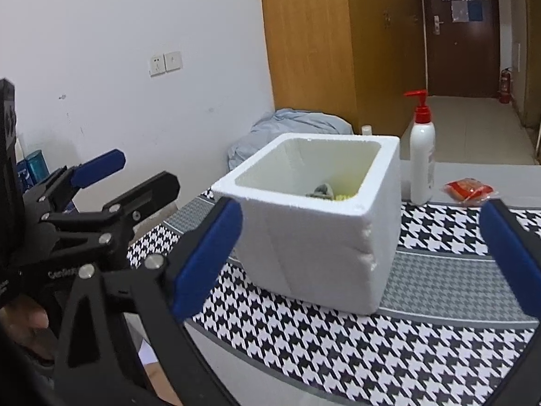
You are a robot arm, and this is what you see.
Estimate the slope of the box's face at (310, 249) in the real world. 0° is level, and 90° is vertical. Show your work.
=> Normal (right, down, forward): (-0.51, 0.55, -0.66)
Up: (-0.21, -0.82, -0.53)
Result: 90°
